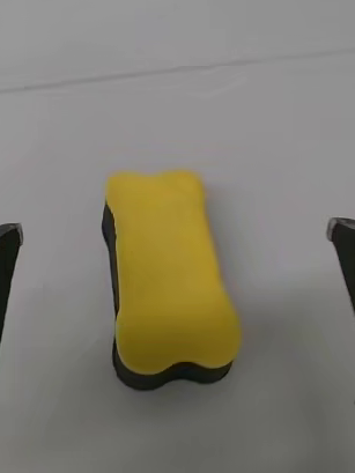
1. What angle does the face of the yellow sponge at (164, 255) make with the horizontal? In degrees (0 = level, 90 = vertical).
4°.
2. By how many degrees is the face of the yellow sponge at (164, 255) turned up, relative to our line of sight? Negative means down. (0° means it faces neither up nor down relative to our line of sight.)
34
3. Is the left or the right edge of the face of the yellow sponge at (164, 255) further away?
Right.
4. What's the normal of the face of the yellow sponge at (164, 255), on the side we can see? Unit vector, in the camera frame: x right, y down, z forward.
(0.17, -0.59, -0.79)
